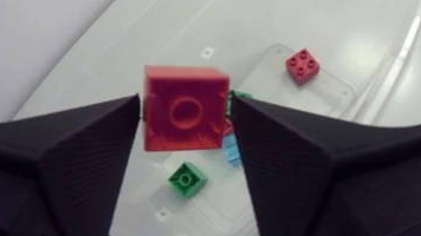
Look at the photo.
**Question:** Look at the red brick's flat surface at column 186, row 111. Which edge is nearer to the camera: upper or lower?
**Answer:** Upper.

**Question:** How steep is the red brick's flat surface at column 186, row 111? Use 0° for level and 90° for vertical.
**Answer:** 48 degrees.

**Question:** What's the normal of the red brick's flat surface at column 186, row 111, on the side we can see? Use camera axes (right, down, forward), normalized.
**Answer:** [0.19, 0.36, -0.91]

